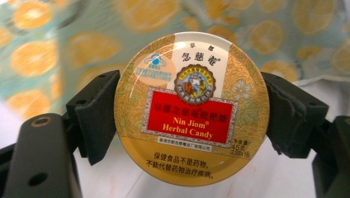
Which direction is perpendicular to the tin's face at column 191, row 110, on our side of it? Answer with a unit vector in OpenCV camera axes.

(-0.02, 0.05, -1.00)

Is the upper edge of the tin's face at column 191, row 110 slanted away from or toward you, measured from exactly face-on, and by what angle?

Toward by 7 degrees.

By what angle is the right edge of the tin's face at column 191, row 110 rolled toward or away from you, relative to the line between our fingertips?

Toward by 1 degree.

